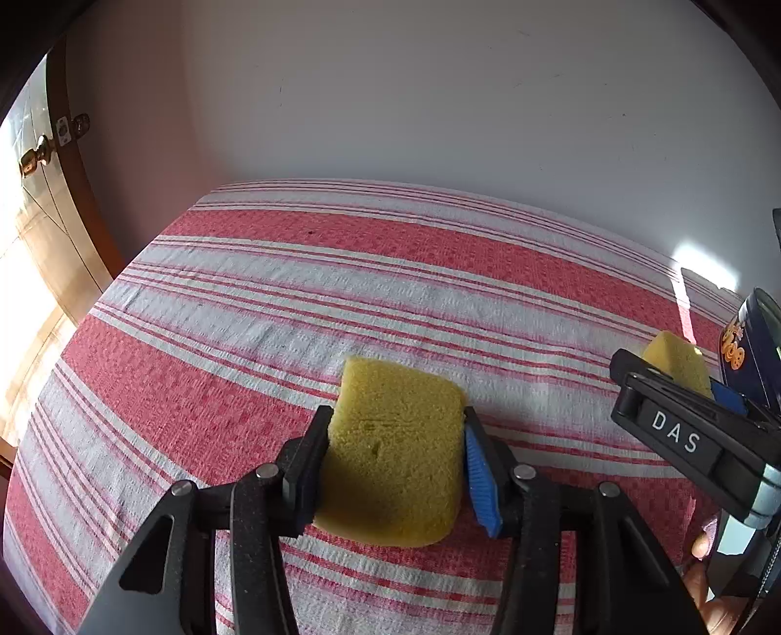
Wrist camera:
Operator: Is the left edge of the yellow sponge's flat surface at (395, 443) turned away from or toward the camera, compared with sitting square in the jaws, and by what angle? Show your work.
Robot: Normal (right, down, forward): (0.10, -0.68, -0.72)
Line between the fingertips: (1.00, 0.01, 0.01)
Result: 5 degrees toward the camera
